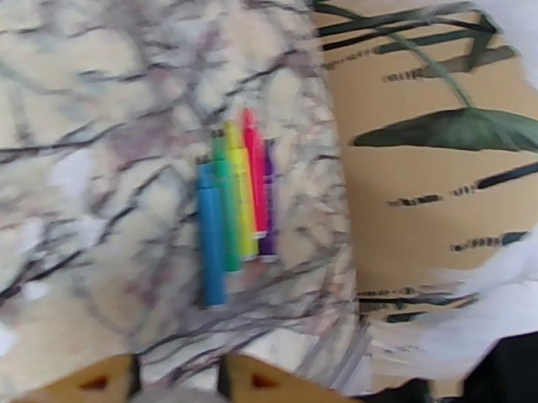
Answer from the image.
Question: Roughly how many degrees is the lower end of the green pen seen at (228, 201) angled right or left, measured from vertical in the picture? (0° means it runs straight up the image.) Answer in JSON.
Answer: {"direction": "right", "degrees": 8}

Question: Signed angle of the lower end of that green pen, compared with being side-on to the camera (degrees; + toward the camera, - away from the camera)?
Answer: 1

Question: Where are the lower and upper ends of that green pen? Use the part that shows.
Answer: (238, 271) and (217, 131)

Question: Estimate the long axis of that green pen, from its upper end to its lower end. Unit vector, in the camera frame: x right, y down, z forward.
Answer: x=0.16, y=0.99, z=-0.01

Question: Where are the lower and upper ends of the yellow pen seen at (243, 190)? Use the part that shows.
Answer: (252, 259) and (233, 120)

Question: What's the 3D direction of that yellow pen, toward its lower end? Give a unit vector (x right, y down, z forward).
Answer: x=0.14, y=0.99, z=-0.01

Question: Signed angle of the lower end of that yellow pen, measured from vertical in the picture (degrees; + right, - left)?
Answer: 8

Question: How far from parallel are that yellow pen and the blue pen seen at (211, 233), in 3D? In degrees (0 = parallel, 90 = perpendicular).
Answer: 3°

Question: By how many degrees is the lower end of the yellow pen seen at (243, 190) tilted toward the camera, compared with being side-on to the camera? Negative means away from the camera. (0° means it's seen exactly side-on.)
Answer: 2

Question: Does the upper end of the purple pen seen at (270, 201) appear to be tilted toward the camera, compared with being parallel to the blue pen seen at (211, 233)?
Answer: No

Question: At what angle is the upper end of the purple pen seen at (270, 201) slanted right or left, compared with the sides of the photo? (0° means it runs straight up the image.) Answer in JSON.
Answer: {"direction": "left", "degrees": 1}

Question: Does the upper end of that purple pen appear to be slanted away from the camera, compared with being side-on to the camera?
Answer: Yes

